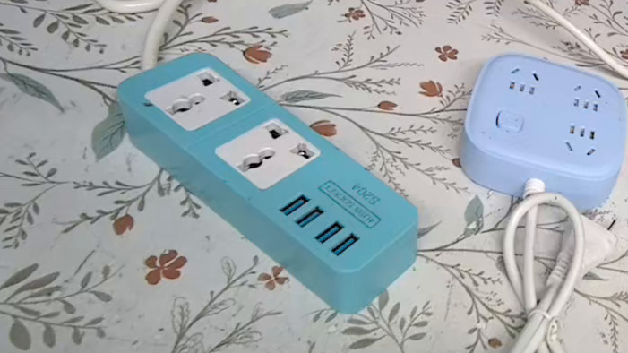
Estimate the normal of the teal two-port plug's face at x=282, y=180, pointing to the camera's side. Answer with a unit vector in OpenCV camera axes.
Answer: (-0.06, -0.68, -0.73)
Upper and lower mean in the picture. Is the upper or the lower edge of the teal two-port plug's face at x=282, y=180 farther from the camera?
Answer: The upper edge.
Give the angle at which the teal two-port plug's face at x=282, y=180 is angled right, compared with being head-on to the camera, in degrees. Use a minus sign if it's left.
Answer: -7
